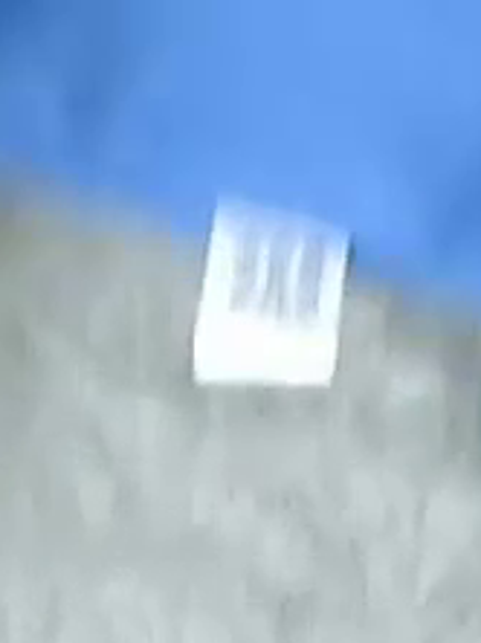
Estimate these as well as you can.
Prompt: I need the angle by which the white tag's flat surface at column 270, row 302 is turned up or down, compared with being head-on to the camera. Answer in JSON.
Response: {"direction": "down", "degrees": 23}

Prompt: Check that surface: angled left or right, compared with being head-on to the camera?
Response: Left

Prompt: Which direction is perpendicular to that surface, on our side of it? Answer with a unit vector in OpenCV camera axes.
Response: x=-0.41, y=0.38, z=-0.83

